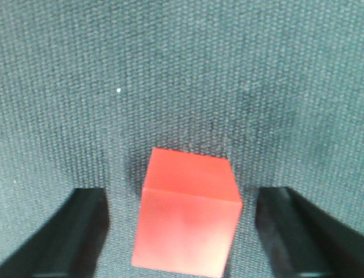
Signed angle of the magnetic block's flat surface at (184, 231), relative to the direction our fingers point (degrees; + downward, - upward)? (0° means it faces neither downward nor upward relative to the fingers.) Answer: 2
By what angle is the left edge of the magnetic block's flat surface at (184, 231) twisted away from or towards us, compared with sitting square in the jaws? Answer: away by 4°
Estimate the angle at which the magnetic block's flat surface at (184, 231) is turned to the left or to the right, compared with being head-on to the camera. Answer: left by 3°
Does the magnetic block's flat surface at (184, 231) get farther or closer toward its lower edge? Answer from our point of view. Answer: farther
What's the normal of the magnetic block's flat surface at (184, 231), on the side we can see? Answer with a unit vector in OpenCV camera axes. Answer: x=-0.05, y=0.43, z=-0.90
